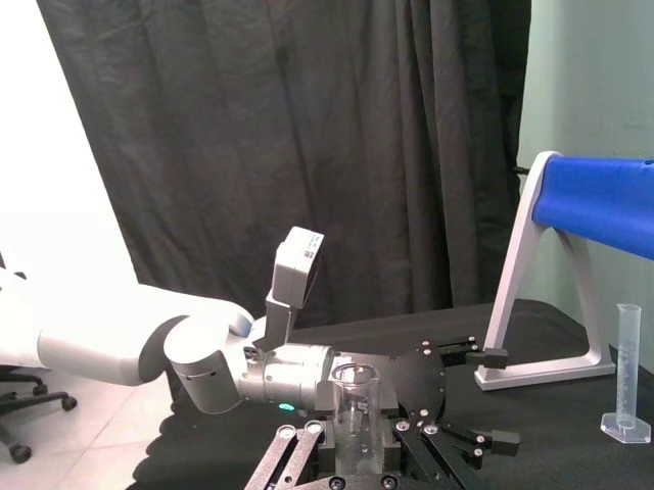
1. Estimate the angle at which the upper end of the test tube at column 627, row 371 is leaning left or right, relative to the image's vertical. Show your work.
Ends: upper column 631, row 304; lower column 623, row 442
Result: Right by 3°
